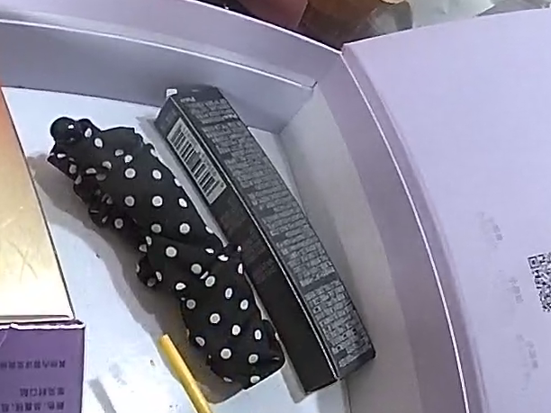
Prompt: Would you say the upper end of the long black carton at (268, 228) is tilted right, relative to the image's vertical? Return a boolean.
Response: False

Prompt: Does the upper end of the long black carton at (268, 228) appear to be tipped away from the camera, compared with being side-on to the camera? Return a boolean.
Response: True

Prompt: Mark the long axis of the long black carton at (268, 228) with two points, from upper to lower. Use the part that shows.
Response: (175, 87) and (342, 379)

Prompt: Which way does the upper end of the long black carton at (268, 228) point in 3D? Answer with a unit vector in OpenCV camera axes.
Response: x=-0.51, y=-0.83, z=0.21

